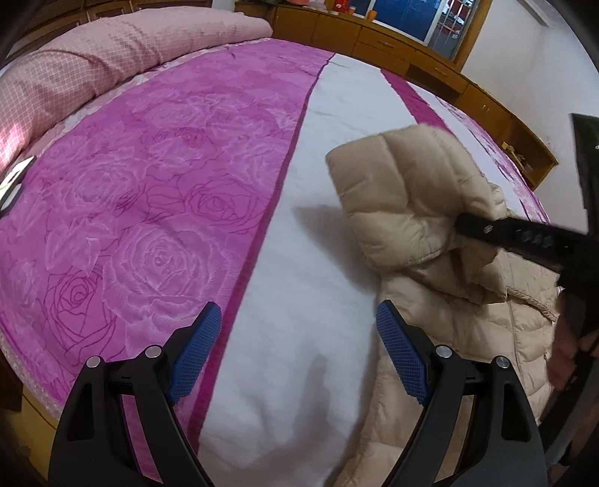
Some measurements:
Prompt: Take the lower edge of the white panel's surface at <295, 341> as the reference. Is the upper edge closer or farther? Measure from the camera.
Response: farther

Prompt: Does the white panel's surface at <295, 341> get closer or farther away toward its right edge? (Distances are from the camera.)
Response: farther away

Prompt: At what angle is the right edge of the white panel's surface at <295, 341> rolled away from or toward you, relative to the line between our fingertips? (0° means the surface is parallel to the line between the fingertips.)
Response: 14° away

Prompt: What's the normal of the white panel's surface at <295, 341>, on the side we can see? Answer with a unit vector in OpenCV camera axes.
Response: (0.25, -0.57, -0.78)

